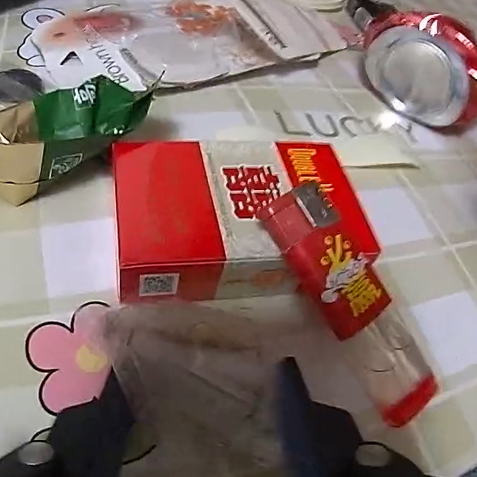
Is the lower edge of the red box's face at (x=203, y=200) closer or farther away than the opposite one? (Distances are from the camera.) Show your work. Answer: Normal (right, down, forward): x=0.20, y=-0.61, z=-0.77
Result: Closer
